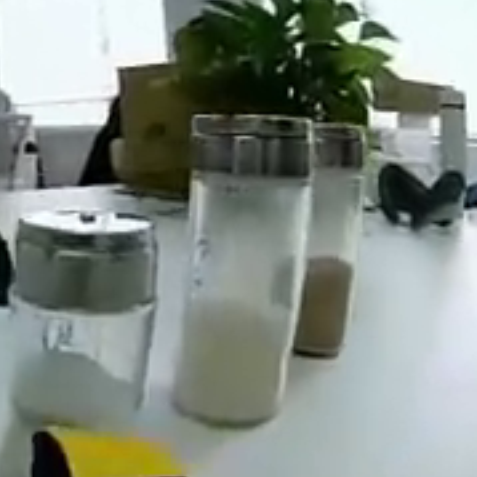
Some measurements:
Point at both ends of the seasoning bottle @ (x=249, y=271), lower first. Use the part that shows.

(x=217, y=423) and (x=260, y=115)

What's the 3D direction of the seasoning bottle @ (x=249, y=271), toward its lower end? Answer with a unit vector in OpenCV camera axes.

[-0.11, 0.98, 0.16]

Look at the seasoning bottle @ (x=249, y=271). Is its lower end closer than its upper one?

no

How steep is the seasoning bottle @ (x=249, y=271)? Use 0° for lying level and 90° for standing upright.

89 degrees

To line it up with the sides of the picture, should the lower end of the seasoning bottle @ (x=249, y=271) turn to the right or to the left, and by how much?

turn it 8 degrees right

